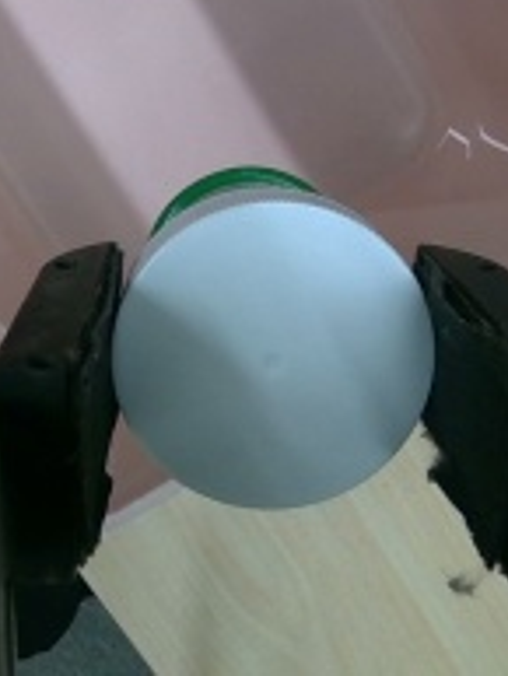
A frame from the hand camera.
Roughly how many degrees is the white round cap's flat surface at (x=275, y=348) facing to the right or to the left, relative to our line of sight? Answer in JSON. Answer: {"direction": "right", "degrees": 7}
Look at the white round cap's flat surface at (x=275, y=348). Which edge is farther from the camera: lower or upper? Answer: lower
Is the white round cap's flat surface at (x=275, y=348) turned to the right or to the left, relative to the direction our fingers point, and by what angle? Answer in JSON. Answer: {"direction": "right", "degrees": 1}
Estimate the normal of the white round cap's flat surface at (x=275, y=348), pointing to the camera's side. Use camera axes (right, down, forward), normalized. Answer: (0.09, 0.29, -0.95)
